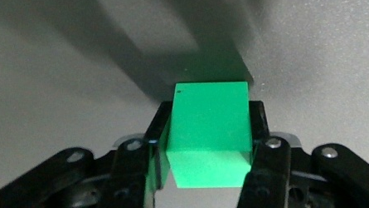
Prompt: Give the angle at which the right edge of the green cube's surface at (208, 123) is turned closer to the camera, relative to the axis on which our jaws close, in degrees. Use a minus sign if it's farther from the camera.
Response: 0

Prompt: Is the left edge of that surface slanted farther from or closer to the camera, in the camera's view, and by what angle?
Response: farther by 5°

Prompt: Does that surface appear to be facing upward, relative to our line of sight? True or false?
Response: true

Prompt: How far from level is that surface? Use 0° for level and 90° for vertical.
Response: 87°

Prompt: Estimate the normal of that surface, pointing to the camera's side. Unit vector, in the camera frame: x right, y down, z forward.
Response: [-0.12, -0.54, -0.83]

